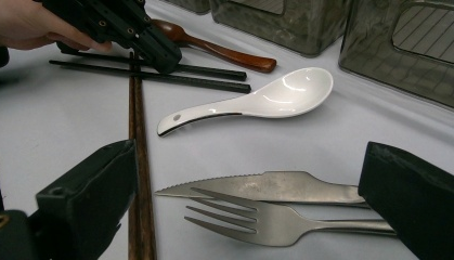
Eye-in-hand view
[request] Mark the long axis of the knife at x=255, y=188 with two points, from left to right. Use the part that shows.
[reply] x=156, y=185 and x=366, y=190
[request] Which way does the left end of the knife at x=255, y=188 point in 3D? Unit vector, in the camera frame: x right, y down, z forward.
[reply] (-0.98, 0.03, 0.20)
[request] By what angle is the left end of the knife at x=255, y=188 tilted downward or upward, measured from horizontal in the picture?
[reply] 1° up
